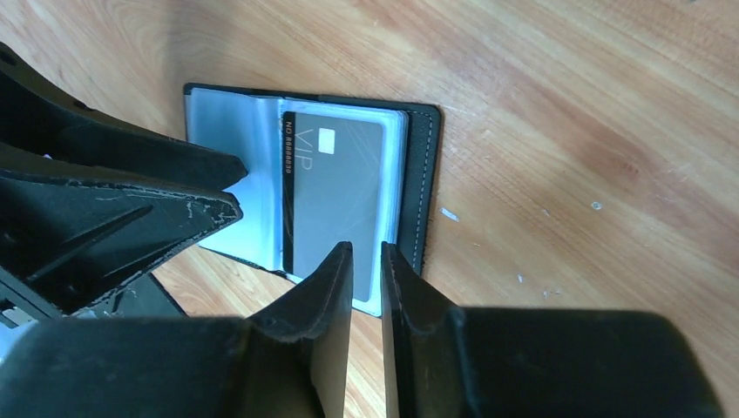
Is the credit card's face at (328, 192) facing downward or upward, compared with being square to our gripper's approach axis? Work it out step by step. Normal (right, down, forward): (-0.50, 0.27, -0.82)
Fingers: (0.00, -0.77, 0.64)
Result: up
